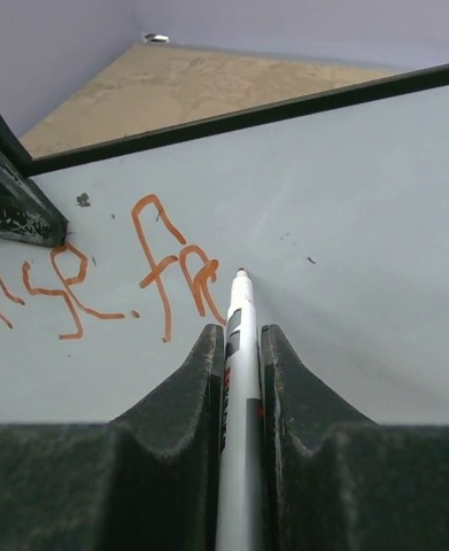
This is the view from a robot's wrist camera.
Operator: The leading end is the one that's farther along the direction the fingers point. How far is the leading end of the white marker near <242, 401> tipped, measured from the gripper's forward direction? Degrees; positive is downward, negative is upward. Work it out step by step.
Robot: Ends: upper <242, 269>; lower <241, 550>
Axis, lower to upper (right, down, forward): (0.04, -0.35, 0.94)
Fingers: (0.03, -0.72, 0.70)
Result: 25
